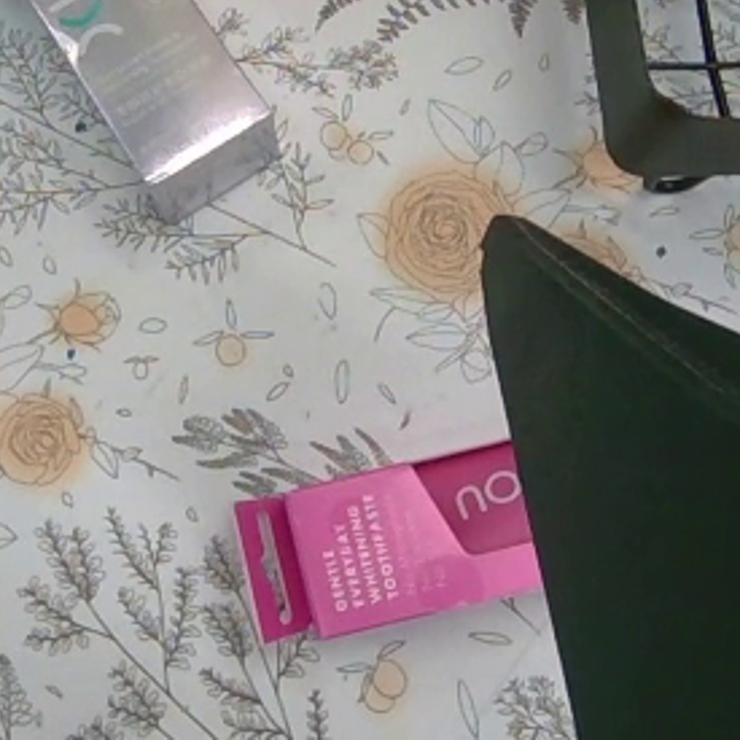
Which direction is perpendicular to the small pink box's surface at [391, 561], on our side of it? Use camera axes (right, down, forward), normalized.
[0.03, -0.17, -0.98]
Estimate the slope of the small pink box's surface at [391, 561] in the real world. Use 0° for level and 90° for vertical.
2 degrees
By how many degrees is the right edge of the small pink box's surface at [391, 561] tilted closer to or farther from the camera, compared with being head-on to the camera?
farther from the camera by 2 degrees
